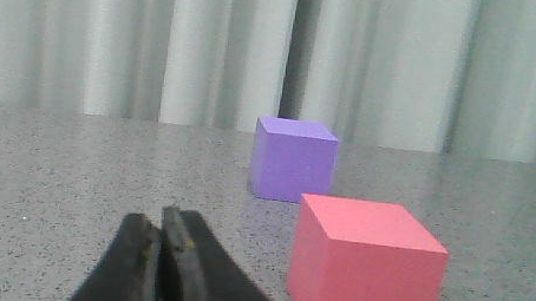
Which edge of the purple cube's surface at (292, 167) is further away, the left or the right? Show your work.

Normal (right, down, forward): x=0.16, y=0.31, z=-0.94
Result: right

